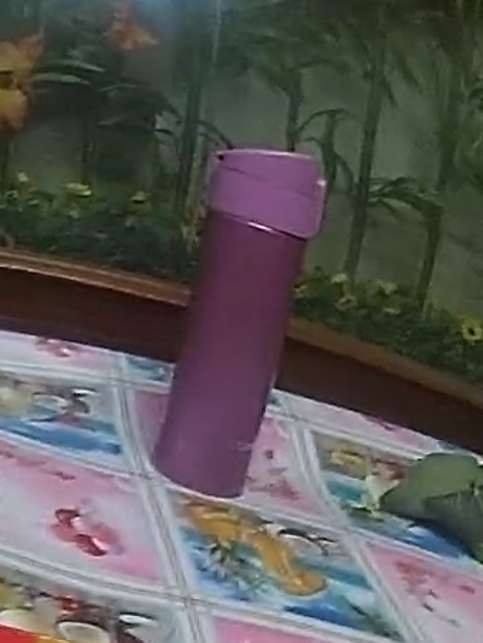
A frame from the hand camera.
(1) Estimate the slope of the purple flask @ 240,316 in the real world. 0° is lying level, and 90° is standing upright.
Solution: 87°
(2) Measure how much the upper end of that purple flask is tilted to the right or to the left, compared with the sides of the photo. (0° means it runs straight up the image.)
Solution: 13° right
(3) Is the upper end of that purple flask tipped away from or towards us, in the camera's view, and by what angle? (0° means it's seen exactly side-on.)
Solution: 9° towards
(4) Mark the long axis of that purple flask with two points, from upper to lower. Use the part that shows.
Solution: 274,143 and 195,490
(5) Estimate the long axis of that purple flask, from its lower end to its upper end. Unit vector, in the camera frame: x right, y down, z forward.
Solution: (0.27, -0.95, -0.15)
